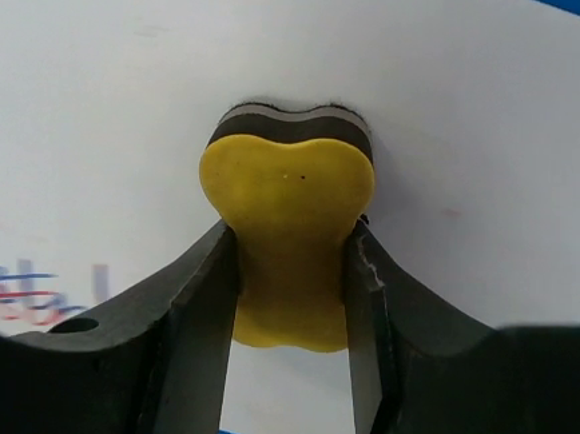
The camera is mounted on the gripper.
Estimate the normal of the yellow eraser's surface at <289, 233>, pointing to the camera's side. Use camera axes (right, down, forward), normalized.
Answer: x=-0.09, y=0.58, z=-0.81
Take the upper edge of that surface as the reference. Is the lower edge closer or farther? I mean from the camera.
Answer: Farther.
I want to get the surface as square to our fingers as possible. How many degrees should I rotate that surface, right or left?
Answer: Turn it 3° right.
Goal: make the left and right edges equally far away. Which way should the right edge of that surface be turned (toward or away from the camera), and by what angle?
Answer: Turn it 6° away from the camera.
